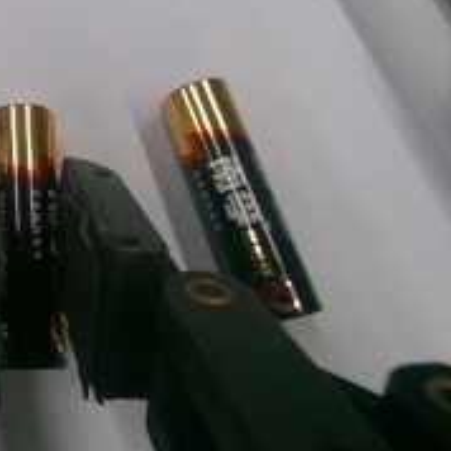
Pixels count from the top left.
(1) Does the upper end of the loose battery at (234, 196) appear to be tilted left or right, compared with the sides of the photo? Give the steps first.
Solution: Ends: upper (184, 84); lower (288, 318)
Result: left
